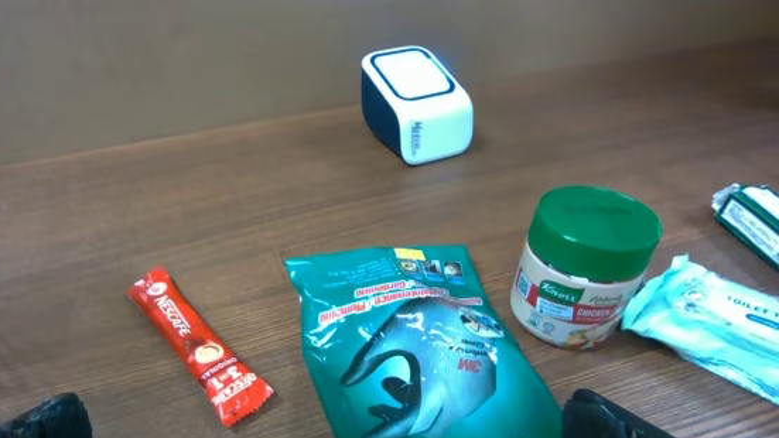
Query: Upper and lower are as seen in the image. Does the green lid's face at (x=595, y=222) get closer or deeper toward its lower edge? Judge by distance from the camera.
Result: Closer.
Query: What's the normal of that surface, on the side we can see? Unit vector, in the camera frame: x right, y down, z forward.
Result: x=0.01, y=-0.79, z=-0.61
